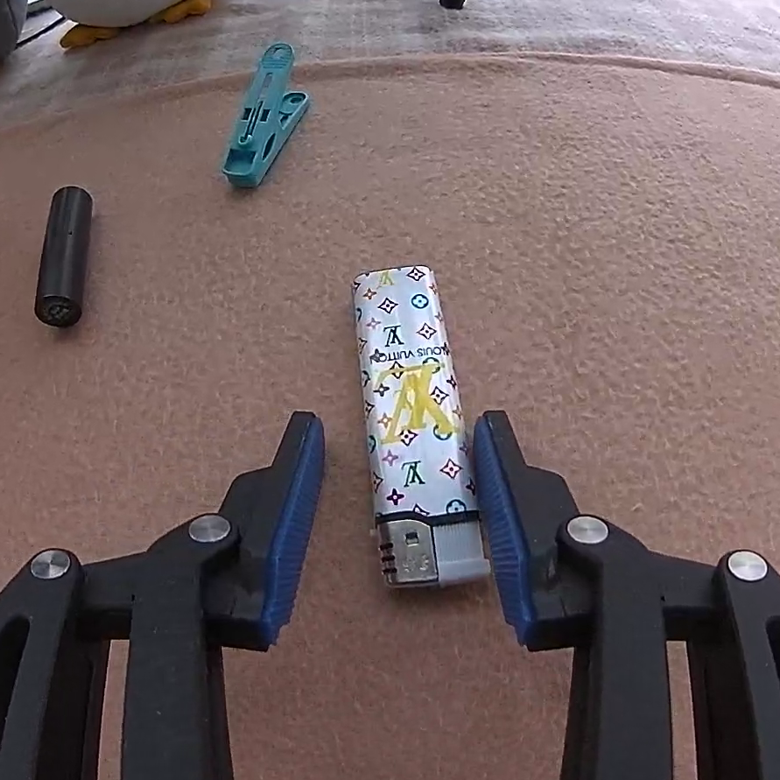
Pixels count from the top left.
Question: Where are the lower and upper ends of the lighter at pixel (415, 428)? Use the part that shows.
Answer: (439, 587) and (391, 267)

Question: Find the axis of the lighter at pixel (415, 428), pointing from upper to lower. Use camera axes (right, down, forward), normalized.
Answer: [0.12, 0.90, -0.42]

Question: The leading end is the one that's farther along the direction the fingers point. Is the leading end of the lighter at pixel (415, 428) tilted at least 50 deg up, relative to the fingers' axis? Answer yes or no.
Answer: no

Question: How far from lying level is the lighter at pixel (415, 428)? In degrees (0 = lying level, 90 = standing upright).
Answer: 0 deg

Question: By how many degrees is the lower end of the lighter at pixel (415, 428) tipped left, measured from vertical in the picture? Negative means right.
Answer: -9

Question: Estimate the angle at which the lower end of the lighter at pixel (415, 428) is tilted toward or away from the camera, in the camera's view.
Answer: toward by 22 deg

